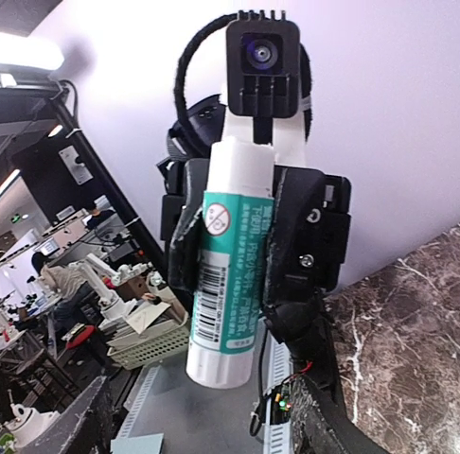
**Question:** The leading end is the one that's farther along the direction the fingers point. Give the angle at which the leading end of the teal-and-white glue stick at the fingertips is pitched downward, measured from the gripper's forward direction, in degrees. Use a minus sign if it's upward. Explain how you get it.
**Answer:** Ends: upper (239,138); lower (219,388)
Axis, lower to upper (right, down, forward): [0.07, -1.00, -0.06]
Fingers: [-0.08, -0.43, 0.90]
Result: -68

